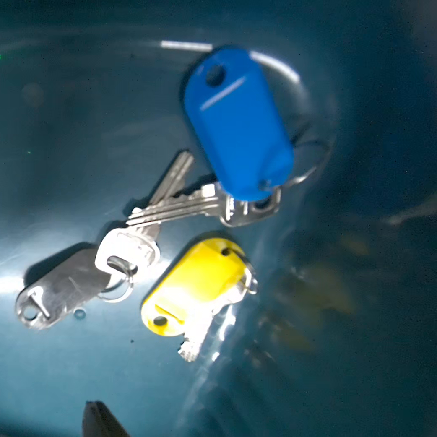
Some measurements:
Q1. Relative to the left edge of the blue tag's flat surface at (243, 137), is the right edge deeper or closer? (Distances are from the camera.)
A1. deeper

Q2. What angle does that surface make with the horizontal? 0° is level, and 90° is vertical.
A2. 5 degrees

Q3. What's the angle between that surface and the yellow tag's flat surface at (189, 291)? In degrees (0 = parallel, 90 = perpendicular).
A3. 2 degrees

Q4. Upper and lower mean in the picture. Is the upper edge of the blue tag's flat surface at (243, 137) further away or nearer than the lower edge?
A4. nearer

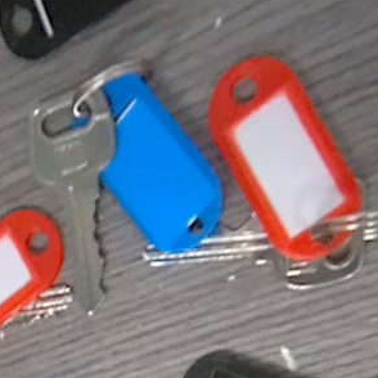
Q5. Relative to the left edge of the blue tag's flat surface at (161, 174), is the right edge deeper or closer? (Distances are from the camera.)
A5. closer

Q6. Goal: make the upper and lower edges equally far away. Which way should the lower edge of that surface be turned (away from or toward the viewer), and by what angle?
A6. turn it away from the viewer by 7 degrees

